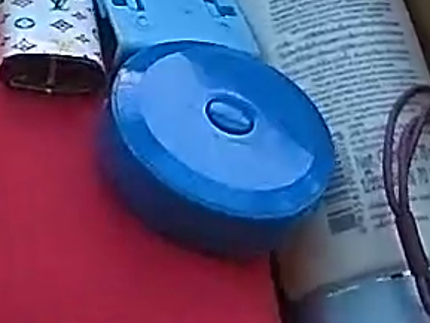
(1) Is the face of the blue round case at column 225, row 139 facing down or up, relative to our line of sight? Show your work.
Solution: Normal (right, down, forward): (0.35, -0.64, -0.68)
Result: up
